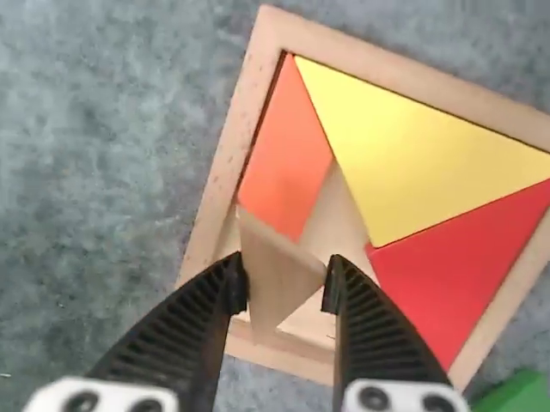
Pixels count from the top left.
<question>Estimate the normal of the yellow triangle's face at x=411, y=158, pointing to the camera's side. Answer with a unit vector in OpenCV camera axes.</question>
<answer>x=-0.09, y=0.25, z=-0.96</answer>
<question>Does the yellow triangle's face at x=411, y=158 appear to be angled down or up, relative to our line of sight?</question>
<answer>Down.</answer>
